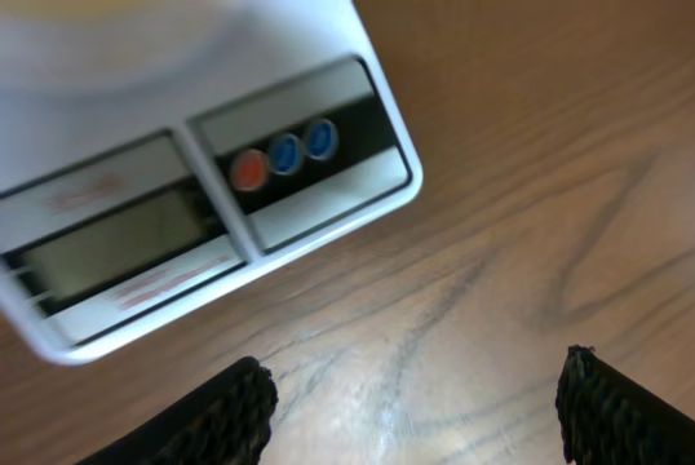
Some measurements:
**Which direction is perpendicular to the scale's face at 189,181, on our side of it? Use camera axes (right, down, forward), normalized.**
x=0.16, y=0.14, z=-0.98

